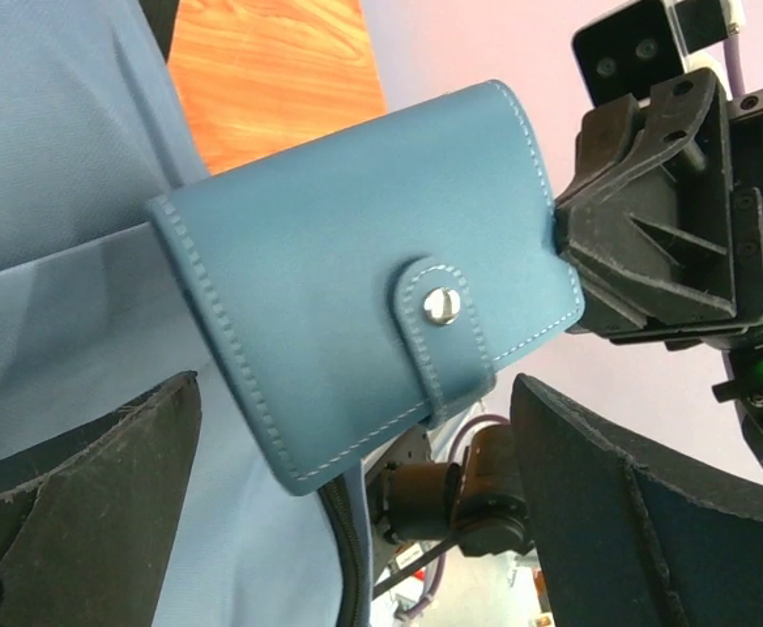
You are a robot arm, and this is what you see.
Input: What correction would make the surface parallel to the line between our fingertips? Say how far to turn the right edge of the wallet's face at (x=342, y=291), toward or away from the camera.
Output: Turn it toward the camera by 21 degrees.
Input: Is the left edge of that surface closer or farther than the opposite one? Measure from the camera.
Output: Closer.
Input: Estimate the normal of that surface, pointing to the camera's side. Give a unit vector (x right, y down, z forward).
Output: x=0.40, y=-0.03, z=-0.92
